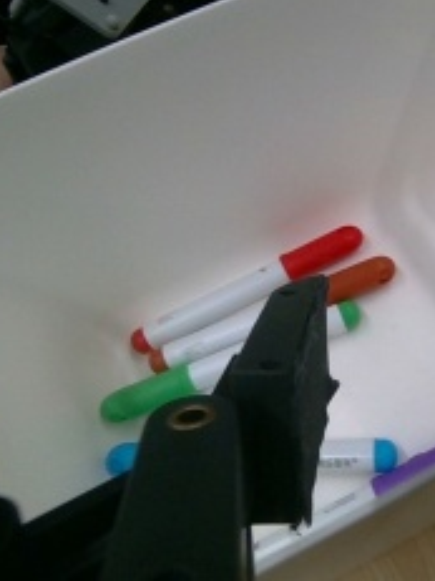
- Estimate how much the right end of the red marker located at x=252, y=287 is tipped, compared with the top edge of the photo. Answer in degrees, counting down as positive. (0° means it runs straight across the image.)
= -26
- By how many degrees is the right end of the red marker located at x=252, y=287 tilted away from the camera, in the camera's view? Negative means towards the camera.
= -6
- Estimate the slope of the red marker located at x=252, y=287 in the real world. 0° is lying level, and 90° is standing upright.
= 2 deg.
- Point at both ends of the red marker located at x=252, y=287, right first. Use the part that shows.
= x=361, y=233 and x=133, y=345
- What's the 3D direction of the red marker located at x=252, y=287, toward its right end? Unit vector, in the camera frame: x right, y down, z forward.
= [0.88, -0.45, -0.15]
